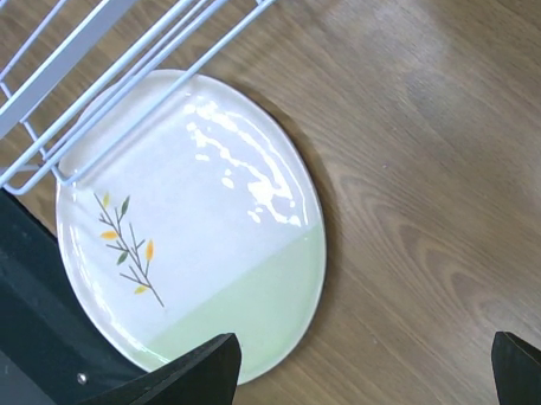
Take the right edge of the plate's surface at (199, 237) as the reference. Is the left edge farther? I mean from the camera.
yep
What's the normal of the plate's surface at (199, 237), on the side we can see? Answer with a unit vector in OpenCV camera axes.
[-0.48, 0.07, -0.88]
